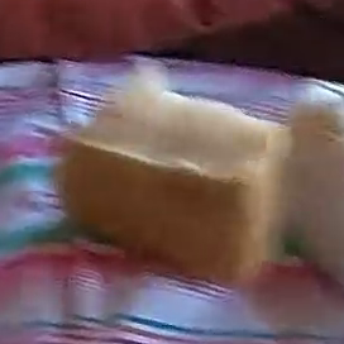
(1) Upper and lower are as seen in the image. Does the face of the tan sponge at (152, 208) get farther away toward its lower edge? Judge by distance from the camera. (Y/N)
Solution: Y
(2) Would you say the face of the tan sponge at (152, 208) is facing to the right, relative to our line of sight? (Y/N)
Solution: N
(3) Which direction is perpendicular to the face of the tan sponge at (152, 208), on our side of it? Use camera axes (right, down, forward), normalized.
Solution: x=-0.40, y=0.51, z=-0.76
